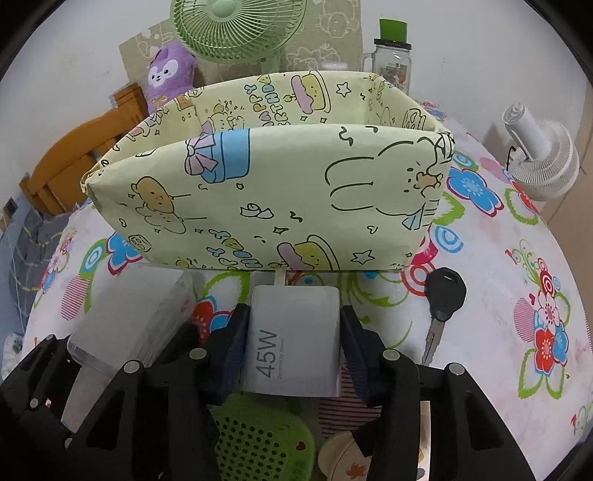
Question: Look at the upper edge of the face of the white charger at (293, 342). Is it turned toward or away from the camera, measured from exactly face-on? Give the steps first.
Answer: Normal (right, down, forward): x=-0.02, y=-0.58, z=-0.82
Result: away from the camera

